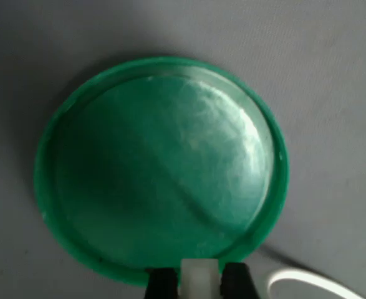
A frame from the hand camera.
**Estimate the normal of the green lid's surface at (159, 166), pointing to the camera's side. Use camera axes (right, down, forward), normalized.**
x=0.06, y=0.36, z=-0.93

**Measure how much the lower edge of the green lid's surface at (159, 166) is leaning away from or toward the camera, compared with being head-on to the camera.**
23 degrees away from the camera

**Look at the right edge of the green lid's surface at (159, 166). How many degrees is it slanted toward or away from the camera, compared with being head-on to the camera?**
0 degrees

